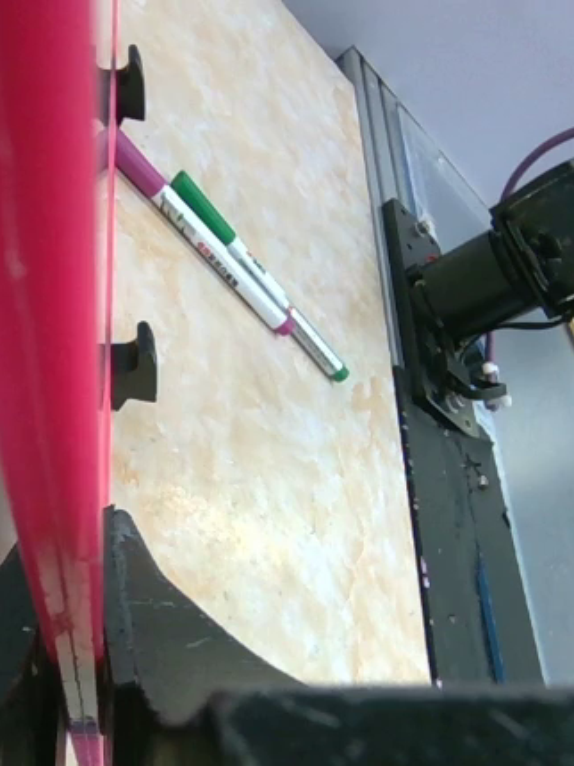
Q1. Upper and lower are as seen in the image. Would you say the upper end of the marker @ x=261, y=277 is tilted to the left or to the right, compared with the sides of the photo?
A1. to the left

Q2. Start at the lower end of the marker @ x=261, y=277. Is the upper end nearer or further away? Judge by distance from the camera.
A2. nearer

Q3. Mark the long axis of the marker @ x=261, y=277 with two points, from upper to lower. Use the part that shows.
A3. x=177, y=175 and x=344, y=379

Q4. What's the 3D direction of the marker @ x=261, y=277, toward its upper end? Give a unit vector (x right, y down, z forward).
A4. (-0.54, -0.64, -0.55)

